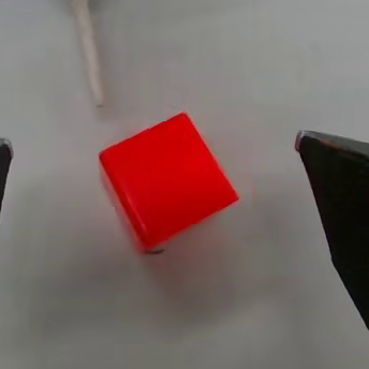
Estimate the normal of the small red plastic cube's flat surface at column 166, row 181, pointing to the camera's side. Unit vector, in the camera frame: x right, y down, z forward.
x=0.12, y=-0.32, z=-0.94
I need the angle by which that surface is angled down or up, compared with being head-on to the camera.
19° up
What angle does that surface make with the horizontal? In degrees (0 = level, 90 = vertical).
5°
